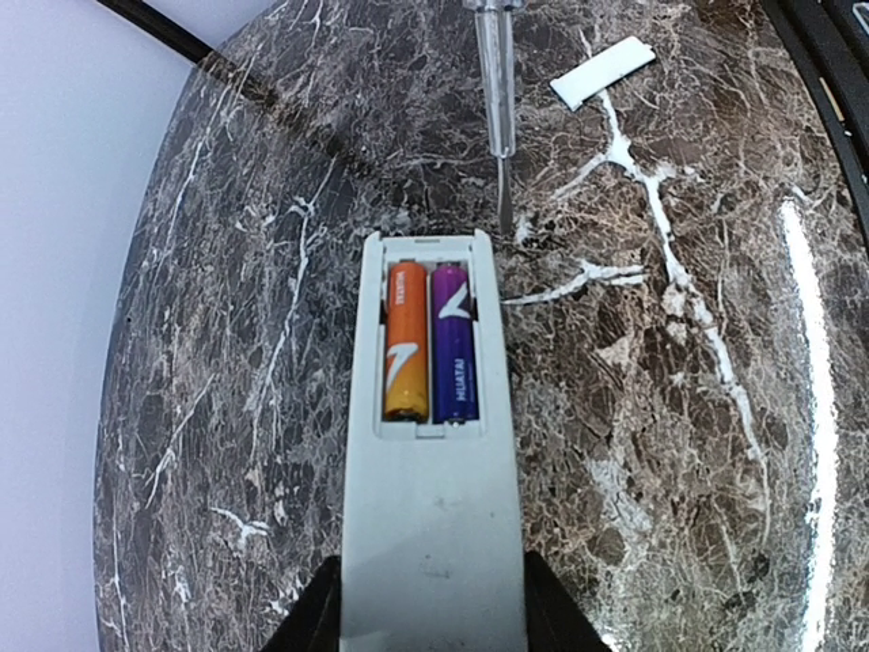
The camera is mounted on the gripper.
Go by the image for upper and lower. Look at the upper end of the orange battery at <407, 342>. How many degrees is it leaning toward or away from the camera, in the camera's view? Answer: Away by 34 degrees
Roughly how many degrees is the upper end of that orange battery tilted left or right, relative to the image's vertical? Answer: 0 degrees
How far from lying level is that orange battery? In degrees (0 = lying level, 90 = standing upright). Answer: 15 degrees
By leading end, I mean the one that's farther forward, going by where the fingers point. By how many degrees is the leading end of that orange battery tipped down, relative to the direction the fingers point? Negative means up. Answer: -32
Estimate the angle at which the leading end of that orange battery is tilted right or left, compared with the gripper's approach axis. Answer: Left by 1 degree
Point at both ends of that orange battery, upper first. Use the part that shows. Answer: <407, 262> and <407, 422>
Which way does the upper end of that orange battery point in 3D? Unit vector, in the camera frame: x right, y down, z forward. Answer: (-0.03, -0.82, 0.57)
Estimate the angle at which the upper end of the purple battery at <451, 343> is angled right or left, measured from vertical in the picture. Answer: Left by 3 degrees
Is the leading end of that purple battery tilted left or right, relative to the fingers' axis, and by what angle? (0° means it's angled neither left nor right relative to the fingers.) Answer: Left by 1 degree
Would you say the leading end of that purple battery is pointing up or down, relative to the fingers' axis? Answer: Up
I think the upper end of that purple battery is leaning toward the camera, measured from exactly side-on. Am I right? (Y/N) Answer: N
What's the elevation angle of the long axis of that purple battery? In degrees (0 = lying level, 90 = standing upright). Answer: 14 degrees
